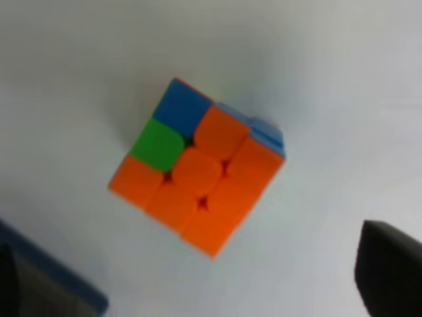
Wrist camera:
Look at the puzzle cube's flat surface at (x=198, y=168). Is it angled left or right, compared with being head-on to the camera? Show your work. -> Normal (right, down, forward): x=-0.17, y=0.09, z=-0.98
Result: left
